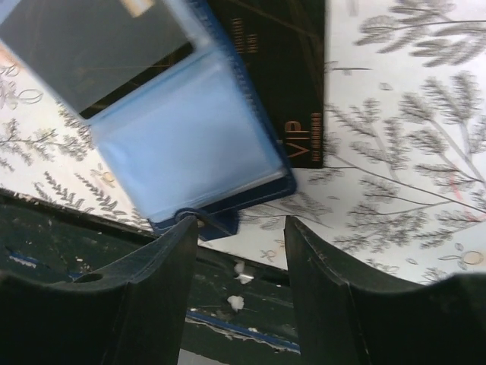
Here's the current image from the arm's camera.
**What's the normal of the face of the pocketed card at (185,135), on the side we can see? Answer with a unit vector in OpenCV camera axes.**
[-0.26, 0.47, -0.84]

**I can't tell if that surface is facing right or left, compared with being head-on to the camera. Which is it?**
Left.

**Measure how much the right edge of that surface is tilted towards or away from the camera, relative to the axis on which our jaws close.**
15 degrees towards.

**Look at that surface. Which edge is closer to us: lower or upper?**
Upper.

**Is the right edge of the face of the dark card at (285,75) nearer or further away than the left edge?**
Nearer.

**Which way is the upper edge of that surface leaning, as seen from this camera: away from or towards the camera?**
Towards.

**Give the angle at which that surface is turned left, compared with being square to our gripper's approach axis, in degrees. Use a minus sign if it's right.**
17

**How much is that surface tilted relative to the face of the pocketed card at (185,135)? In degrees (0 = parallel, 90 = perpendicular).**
1 degree.

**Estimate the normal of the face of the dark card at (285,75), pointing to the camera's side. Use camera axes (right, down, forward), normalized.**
[-0.28, 0.47, -0.84]

